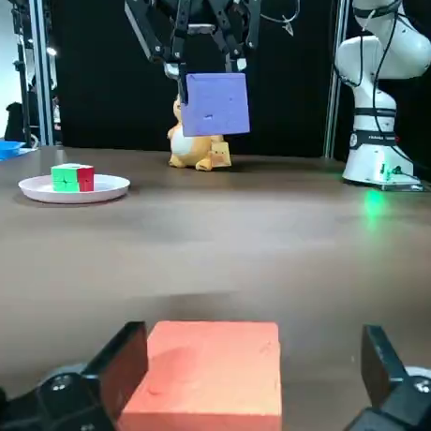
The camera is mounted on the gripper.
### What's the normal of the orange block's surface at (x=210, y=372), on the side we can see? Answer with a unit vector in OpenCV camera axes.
x=-0.02, y=-0.97, z=-0.26

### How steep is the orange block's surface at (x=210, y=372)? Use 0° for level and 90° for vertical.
3 degrees

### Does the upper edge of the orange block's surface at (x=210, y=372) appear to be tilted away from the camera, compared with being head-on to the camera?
yes

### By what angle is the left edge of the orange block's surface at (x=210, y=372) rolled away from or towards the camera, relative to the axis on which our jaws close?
towards the camera by 2 degrees

